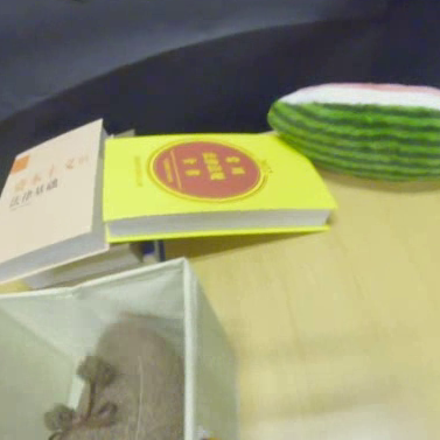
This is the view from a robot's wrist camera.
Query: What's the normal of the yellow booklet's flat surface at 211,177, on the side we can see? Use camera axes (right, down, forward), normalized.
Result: [0.10, -0.73, -0.67]
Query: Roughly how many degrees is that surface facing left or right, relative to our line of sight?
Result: right by 8°
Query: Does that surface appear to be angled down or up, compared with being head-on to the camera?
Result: up
